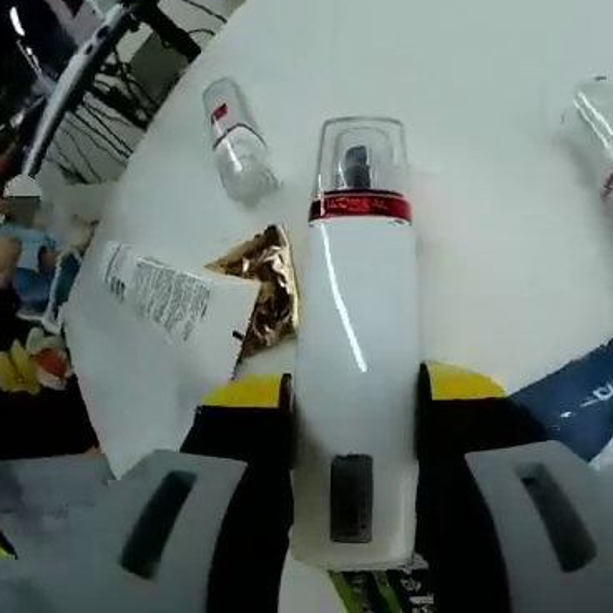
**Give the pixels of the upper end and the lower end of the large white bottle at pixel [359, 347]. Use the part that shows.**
[363, 118] and [352, 570]

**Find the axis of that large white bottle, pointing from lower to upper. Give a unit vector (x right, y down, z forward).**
(0.08, -0.96, 0.28)

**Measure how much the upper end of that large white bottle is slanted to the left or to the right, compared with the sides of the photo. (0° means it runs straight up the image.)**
1 degree to the right.

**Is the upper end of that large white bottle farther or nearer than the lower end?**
Farther.

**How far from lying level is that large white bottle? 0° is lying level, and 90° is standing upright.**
5 degrees.

